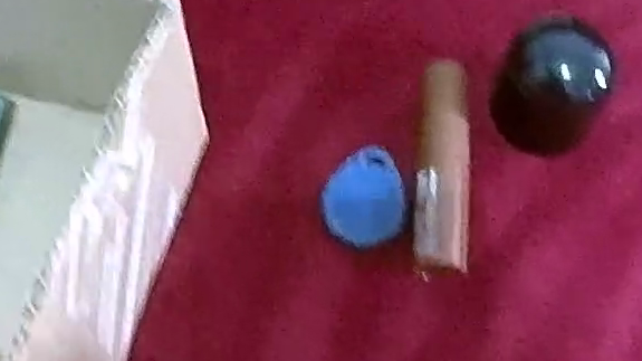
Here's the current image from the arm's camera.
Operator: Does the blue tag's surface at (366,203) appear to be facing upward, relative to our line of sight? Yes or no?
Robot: Yes
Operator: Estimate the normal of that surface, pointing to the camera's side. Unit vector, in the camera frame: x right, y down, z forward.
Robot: x=-0.01, y=-0.43, z=-0.90
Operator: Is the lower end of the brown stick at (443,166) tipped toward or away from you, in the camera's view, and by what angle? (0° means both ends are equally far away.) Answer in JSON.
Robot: {"direction": "toward", "degrees": 30}
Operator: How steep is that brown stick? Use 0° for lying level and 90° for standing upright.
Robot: 0°
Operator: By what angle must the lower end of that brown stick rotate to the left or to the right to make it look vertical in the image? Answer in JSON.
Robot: {"turn": "right", "degrees": 2}
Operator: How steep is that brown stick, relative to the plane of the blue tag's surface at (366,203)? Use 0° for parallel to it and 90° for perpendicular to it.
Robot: 2°
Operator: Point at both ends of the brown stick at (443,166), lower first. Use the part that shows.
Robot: (437,272) and (446,59)
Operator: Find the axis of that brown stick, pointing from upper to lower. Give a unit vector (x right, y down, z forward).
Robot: x=-0.12, y=0.88, z=-0.45
